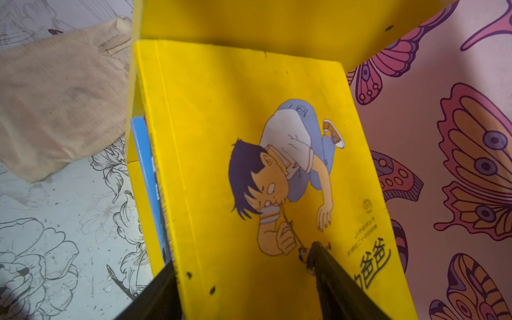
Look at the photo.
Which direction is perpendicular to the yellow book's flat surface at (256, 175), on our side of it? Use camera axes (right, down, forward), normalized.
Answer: [0.48, -0.17, -0.86]
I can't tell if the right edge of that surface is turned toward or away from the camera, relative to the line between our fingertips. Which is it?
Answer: away from the camera
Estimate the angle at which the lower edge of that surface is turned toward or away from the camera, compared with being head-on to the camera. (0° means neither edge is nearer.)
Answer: toward the camera by 7°
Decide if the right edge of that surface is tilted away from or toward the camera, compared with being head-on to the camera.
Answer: away from the camera
